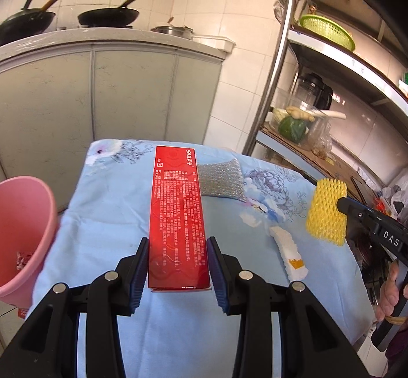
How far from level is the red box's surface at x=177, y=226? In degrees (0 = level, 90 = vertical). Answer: 11°.
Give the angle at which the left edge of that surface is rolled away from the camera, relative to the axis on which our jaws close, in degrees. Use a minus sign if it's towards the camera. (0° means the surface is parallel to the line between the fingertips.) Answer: -5
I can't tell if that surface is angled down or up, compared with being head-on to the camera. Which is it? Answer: Up.
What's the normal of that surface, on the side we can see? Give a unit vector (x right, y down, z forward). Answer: (0.22, -0.61, -0.77)
